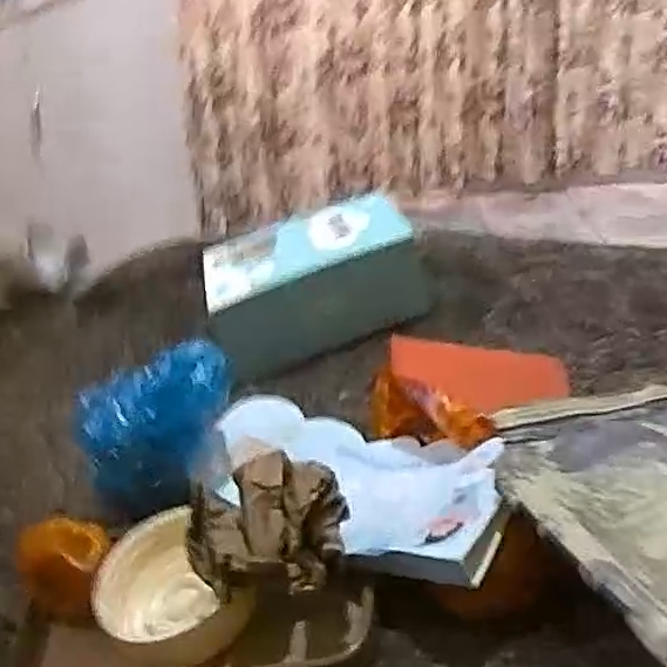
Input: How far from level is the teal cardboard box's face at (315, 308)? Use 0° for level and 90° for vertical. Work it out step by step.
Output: Normal (right, down, forward): (0.21, 0.41, -0.89)
Up: (-0.22, -0.88, -0.42)
Result: 88 deg
